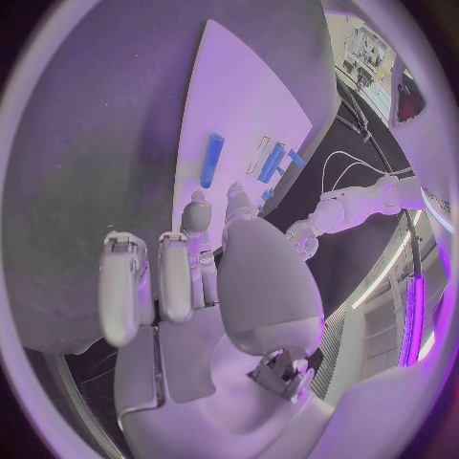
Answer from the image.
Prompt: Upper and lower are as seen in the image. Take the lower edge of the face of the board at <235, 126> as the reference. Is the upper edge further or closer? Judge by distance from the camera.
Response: closer

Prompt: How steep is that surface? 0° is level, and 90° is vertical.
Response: 2°

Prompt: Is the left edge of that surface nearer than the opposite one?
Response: yes

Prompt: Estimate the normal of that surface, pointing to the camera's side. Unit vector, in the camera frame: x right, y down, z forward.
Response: (0.63, 0.72, -0.28)

